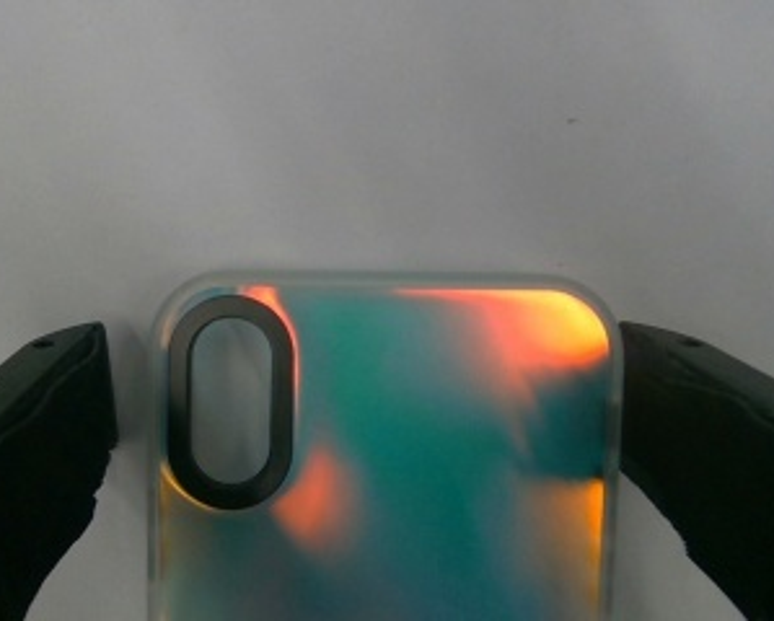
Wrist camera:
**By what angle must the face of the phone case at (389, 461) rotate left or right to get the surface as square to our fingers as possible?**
0 degrees

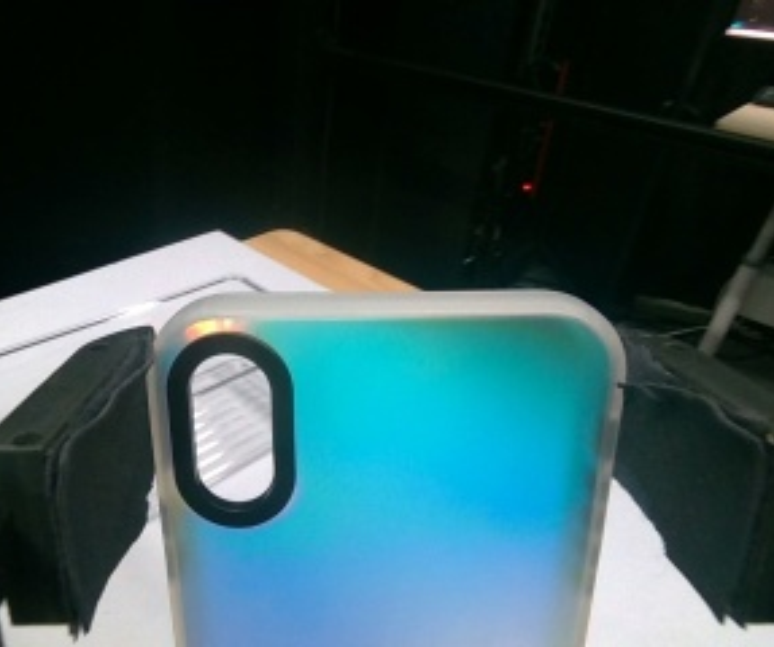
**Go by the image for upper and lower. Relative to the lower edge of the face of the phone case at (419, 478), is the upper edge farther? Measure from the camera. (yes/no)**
No

